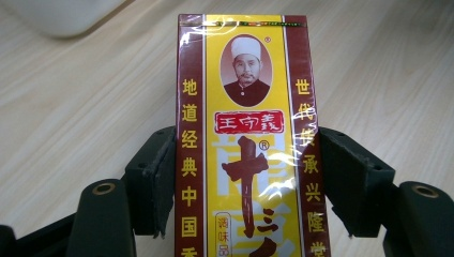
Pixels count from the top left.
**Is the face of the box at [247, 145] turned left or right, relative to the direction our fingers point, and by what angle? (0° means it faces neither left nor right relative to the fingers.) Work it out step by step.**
Normal (right, down, forward): [0.05, -0.22, -0.97]
Fingers: [0.00, -0.30, 0.95]
Result: right by 3 deg

